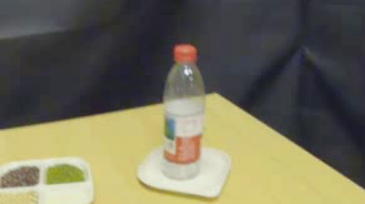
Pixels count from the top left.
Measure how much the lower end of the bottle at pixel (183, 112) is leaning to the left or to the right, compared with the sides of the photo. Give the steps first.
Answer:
Ends: lower (181, 179); upper (183, 44)
Result: left by 1°
